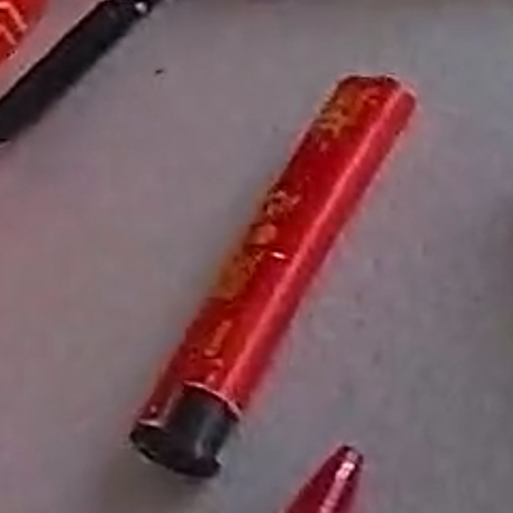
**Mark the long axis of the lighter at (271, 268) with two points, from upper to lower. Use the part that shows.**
(391, 74) and (162, 468)

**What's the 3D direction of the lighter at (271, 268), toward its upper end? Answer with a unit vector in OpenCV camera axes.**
[0.50, -0.78, 0.37]

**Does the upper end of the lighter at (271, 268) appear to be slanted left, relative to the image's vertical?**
no

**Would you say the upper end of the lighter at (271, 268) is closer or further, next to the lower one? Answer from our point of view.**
further

